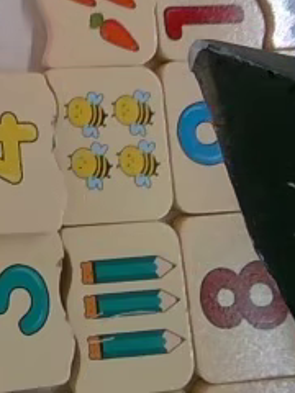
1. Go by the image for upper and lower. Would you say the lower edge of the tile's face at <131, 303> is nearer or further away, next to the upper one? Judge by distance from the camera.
further away
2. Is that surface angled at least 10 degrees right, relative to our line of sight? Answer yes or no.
yes
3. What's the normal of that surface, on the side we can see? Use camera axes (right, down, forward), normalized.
x=0.39, y=0.08, z=-0.92
